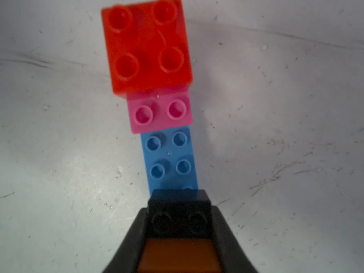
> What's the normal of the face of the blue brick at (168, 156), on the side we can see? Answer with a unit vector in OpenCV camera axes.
x=0.04, y=0.04, z=-1.00
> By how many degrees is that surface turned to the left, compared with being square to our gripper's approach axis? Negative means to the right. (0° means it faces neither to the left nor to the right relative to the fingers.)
-1
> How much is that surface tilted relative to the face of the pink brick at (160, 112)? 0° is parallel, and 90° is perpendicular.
4°
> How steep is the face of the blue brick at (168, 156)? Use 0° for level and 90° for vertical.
5°
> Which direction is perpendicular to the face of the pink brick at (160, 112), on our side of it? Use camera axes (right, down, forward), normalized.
x=0.02, y=0.12, z=-0.99
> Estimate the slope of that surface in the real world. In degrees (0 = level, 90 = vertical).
4°
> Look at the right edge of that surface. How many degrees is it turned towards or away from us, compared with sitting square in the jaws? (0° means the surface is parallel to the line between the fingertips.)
0°
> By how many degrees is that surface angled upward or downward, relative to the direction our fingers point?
24° upward
